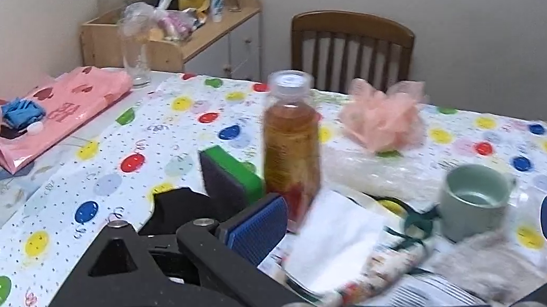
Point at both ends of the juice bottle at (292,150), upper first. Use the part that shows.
(285,70) and (302,230)
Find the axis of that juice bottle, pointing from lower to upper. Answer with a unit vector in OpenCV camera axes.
(-0.11, -0.91, -0.40)
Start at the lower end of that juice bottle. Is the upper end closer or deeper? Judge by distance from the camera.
Closer
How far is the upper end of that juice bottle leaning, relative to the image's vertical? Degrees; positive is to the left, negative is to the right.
6
